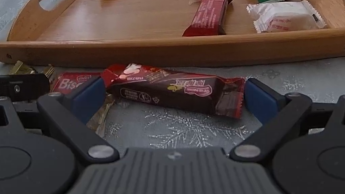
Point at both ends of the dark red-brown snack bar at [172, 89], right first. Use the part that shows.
[243, 100] and [101, 74]
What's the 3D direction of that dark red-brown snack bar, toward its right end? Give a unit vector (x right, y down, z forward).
x=0.93, y=0.18, z=-0.31
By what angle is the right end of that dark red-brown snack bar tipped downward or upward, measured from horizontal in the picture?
10° down.
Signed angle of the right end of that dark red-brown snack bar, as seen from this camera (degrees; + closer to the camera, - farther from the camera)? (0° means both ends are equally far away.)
20
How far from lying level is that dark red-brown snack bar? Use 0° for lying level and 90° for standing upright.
1°.
